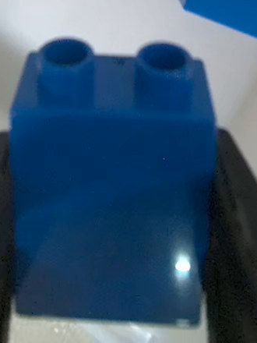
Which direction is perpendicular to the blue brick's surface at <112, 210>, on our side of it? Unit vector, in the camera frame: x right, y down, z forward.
(0.03, 0.55, -0.84)
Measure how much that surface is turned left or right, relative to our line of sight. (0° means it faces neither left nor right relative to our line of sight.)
0°
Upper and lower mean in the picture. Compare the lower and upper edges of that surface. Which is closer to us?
Upper
